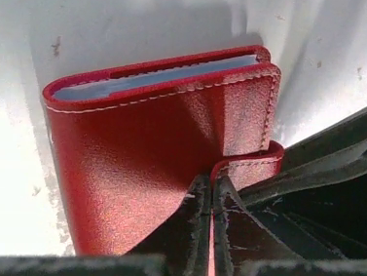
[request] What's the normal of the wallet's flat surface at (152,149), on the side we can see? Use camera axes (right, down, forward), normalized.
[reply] x=0.37, y=0.51, z=-0.77
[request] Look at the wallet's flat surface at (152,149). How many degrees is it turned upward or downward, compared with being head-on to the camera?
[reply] 34° down
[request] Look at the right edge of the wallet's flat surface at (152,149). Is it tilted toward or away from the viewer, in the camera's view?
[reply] away
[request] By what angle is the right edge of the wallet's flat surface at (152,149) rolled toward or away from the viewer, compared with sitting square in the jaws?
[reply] 26° away
